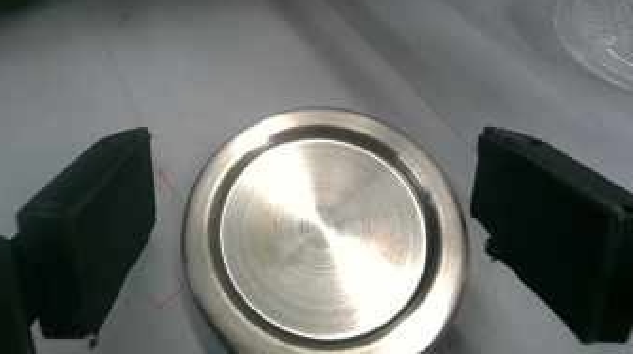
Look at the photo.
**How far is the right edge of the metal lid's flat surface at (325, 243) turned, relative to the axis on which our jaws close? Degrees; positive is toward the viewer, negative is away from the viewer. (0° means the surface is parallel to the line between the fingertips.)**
4

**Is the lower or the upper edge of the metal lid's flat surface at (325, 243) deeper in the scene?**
upper

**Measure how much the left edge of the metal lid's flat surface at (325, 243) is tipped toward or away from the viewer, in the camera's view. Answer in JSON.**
{"direction": "toward", "degrees": 3}

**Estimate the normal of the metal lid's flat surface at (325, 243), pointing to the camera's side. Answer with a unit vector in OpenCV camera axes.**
(0.03, -0.43, -0.90)

